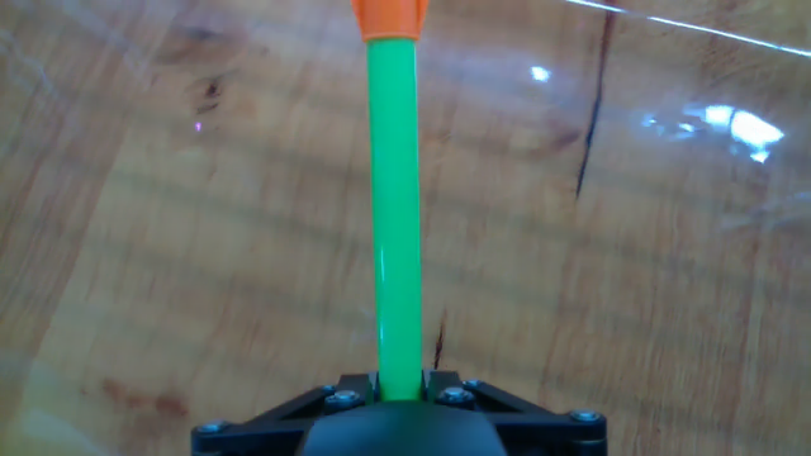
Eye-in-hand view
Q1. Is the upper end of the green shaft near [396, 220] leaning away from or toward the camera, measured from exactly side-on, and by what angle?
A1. Toward by 4°.

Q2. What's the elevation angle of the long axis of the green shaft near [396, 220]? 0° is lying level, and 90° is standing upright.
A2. 17°.

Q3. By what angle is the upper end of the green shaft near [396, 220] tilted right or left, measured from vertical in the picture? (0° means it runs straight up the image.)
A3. Left by 2°.

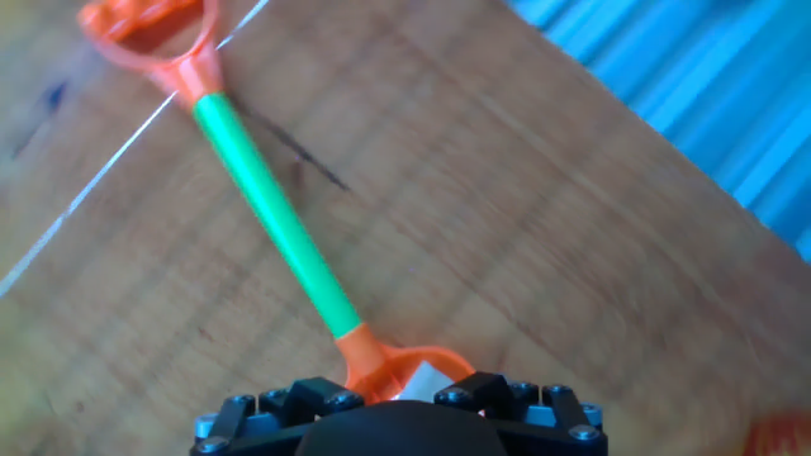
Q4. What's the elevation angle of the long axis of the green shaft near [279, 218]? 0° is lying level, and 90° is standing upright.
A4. 1°.

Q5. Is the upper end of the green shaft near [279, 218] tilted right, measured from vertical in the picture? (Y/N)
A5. N

